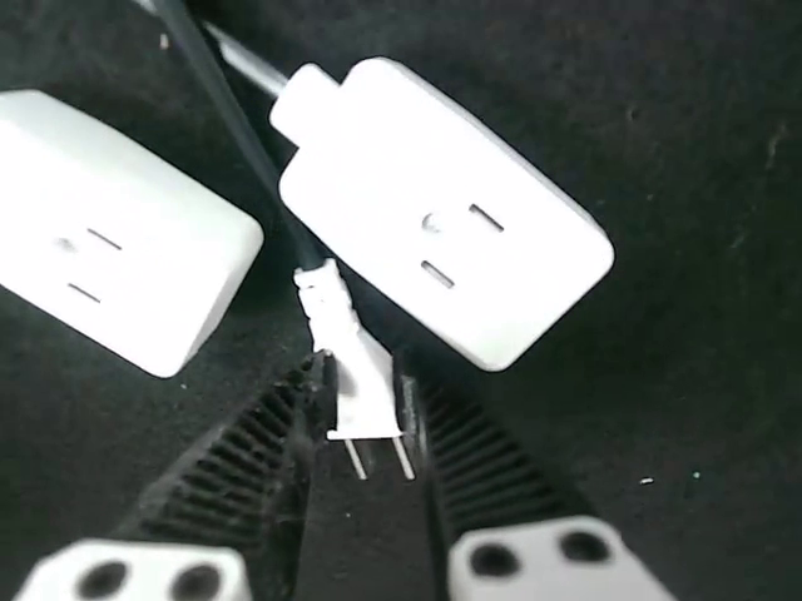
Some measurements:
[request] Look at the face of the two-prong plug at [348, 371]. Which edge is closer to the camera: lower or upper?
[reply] upper
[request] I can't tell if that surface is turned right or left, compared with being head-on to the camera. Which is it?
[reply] left
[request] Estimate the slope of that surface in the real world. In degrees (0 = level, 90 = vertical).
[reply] 13°
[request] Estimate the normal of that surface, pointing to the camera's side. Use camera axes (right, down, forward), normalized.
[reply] (-0.21, 0.38, -0.90)
